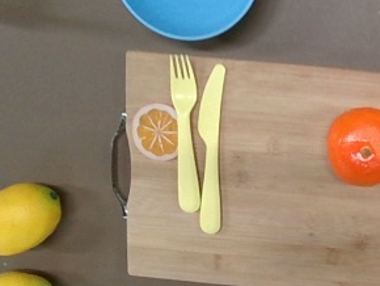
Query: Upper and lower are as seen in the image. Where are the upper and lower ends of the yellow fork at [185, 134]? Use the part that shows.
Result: [181, 55] and [189, 212]
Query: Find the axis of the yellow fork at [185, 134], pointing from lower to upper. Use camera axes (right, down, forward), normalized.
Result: [-0.04, -0.99, -0.15]
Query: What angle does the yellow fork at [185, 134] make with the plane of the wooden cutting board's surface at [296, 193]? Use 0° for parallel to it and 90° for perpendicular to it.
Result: 0 degrees
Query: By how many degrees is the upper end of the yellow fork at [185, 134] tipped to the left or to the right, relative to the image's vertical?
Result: 3 degrees to the left
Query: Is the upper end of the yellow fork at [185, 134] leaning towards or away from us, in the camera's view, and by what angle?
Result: 8 degrees towards us
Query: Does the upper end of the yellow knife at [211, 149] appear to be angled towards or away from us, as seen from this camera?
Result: towards us
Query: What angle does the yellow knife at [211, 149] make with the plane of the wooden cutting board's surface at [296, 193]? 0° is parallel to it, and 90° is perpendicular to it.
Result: 1 degree
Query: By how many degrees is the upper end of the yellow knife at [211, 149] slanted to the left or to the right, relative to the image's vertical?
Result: 0 degrees
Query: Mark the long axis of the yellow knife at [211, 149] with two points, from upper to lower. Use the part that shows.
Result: [211, 64] and [211, 232]
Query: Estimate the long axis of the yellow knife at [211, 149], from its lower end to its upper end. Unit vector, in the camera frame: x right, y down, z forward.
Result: [0.00, -0.99, -0.16]
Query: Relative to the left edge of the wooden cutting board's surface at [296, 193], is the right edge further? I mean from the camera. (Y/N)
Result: N
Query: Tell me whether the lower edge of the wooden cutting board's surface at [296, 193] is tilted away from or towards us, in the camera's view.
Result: away from us
